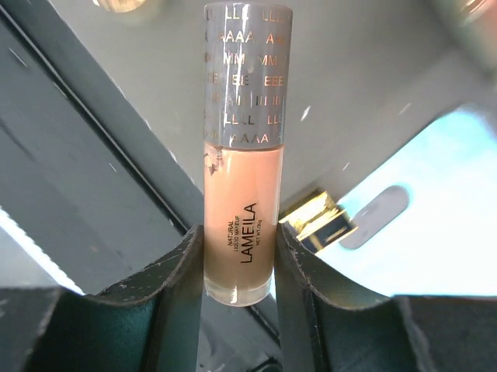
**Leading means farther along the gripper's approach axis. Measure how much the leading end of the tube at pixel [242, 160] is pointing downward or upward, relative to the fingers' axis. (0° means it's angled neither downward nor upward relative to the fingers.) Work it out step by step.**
Ends: upper [246, 2]; lower [239, 306]
Axis, lower to upper (right, down, forward): (0.03, -0.96, -0.29)
Fingers: (0.00, -0.76, 0.65)
Result: 57° upward

